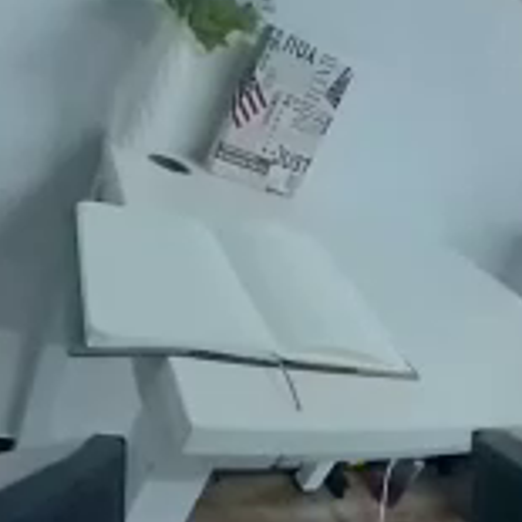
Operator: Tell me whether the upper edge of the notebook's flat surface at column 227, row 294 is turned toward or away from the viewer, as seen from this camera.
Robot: Away
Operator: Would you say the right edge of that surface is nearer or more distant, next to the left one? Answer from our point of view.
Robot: More distant
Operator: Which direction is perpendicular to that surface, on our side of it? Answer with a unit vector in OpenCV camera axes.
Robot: (0.37, -0.86, -0.36)
